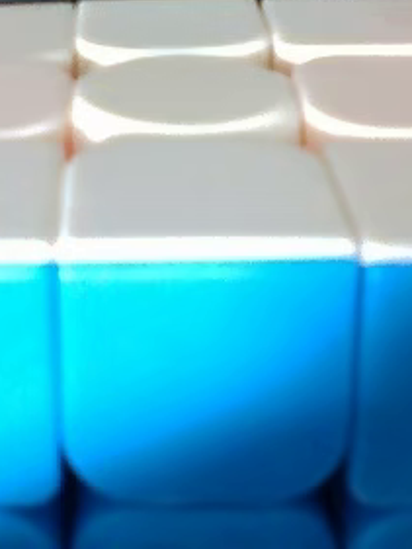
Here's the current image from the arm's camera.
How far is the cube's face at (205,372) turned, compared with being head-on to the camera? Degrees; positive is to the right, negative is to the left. 4
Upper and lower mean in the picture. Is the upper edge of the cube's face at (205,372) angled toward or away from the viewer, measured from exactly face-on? Toward.
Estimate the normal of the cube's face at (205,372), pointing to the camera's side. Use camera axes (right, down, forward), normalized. (0.06, 0.48, -0.88)
